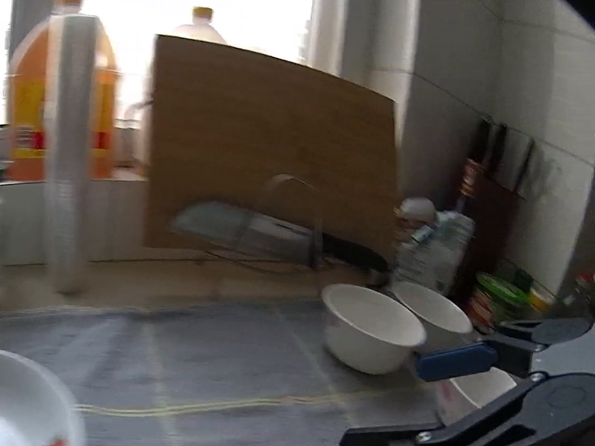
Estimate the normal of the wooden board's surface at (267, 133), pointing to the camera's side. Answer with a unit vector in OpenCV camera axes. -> [0.54, 0.01, -0.84]
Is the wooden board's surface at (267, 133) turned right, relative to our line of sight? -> Yes.
